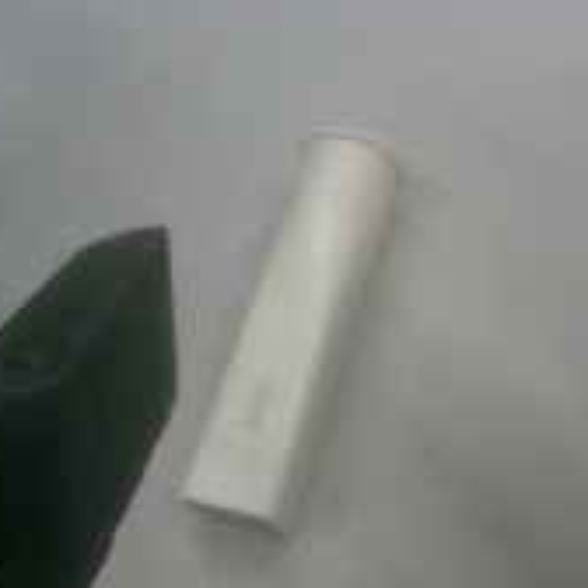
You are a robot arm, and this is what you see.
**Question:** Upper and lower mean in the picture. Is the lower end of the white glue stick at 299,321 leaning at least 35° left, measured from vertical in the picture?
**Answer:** No.

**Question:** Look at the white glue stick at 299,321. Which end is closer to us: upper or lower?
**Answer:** Lower.

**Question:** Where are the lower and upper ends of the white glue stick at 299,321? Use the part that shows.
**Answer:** 231,519 and 362,136

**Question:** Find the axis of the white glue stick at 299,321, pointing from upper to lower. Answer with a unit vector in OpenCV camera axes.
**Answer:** (-0.30, 0.86, -0.41)

